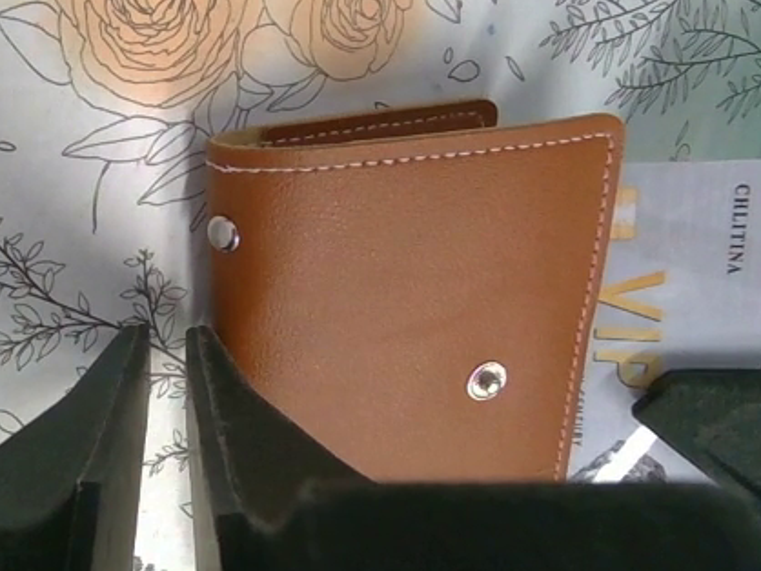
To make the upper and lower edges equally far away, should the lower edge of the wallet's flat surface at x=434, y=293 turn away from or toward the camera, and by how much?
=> turn it 27° toward the camera
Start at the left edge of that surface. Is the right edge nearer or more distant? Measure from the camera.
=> more distant
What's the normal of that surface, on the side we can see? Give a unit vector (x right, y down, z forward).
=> [0.39, 0.41, -0.83]
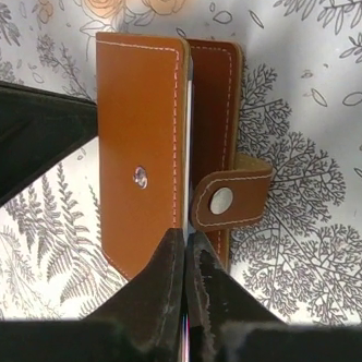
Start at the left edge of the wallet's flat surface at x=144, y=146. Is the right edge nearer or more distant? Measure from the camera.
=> nearer
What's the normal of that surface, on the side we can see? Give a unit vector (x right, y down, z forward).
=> [-0.82, 0.16, -0.55]
